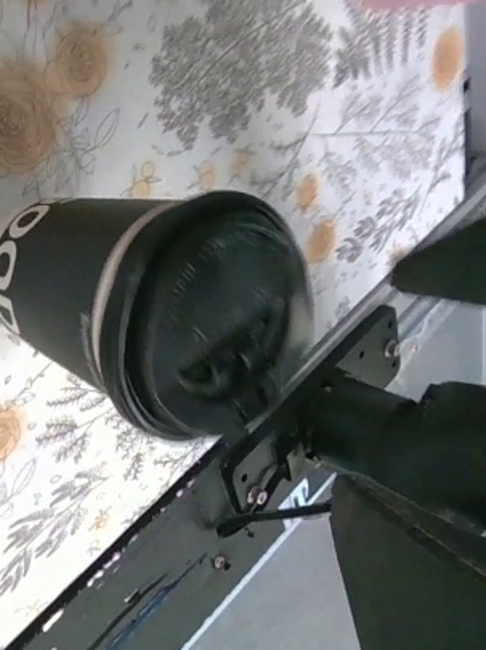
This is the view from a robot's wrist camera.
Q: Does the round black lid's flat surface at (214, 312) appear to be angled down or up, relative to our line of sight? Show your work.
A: Normal (right, down, forward): (0.72, 0.24, -0.65)
Result: down
